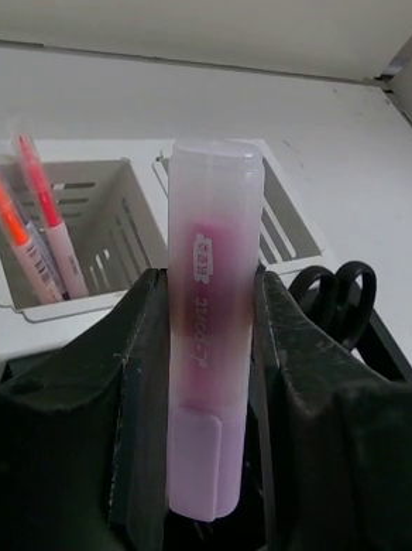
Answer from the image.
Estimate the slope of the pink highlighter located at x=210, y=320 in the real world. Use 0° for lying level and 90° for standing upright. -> 54 degrees
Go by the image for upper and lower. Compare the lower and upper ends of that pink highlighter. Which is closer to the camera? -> the upper end
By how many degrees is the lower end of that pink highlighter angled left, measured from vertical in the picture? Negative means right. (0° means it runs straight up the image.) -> 2
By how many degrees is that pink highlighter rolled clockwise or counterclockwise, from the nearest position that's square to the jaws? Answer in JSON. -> {"direction": "clockwise", "degrees": 3}
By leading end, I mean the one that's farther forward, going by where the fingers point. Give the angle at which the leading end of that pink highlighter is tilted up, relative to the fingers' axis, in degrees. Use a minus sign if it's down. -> 58
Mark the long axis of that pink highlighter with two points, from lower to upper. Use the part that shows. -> x=204, y=520 and x=215, y=140
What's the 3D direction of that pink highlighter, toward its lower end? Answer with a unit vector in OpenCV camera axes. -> (-0.02, 0.91, 0.42)
